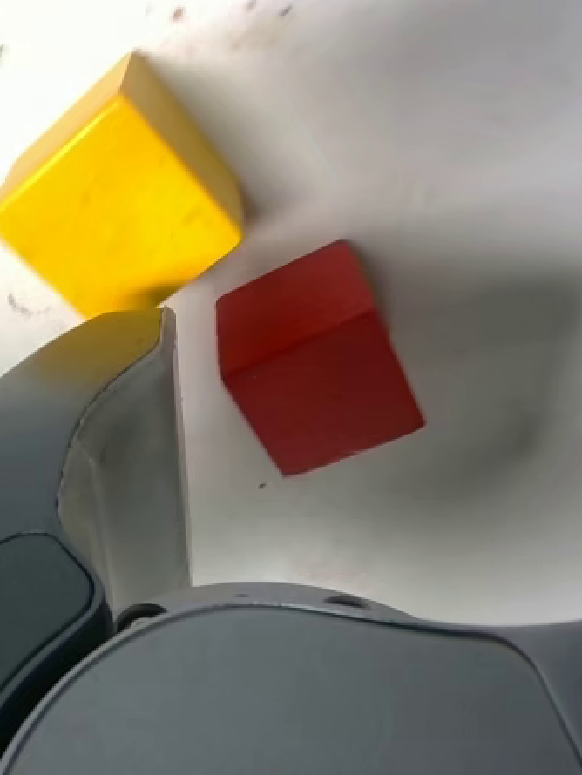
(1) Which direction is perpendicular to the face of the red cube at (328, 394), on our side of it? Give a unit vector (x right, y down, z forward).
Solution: (0.13, 0.57, -0.81)
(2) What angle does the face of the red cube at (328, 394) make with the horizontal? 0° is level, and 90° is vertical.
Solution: 2°
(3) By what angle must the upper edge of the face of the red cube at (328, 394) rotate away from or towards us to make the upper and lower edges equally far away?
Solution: turn it away from us by 36°
